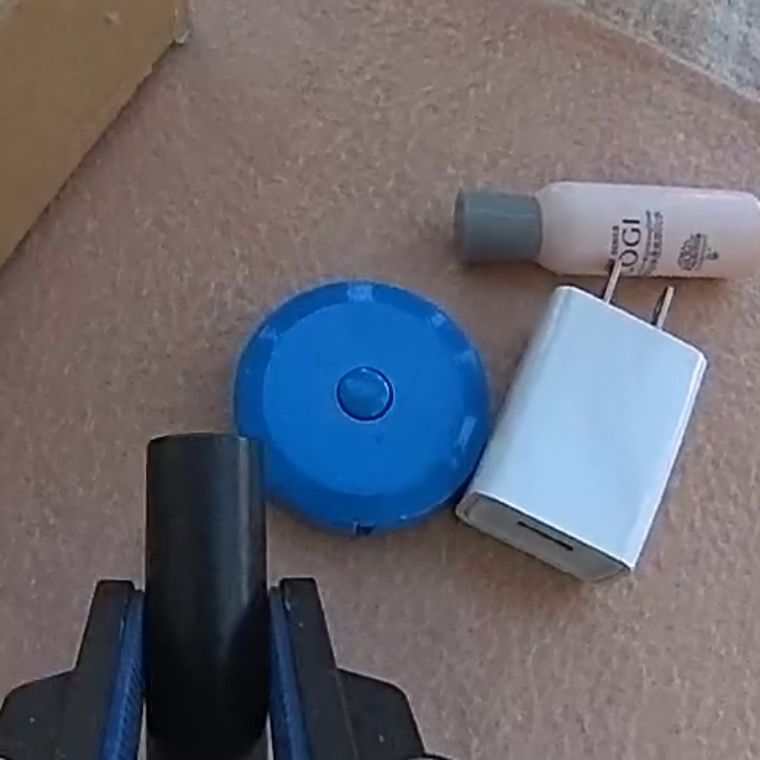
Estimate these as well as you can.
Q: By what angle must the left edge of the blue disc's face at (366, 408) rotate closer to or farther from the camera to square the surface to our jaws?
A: Turn it 4° closer to the camera
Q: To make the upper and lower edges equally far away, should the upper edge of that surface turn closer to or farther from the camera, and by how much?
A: Turn it 19° closer to the camera
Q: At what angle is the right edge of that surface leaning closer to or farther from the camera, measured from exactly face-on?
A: 6° farther from the camera
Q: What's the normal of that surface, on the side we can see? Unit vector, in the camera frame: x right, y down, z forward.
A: (0.11, -0.35, -0.93)
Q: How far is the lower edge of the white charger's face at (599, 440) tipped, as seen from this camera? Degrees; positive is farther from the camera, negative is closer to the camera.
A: -16
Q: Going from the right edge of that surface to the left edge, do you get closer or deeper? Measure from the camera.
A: Closer
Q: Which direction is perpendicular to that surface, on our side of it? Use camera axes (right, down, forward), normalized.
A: (0.12, -0.33, -0.94)
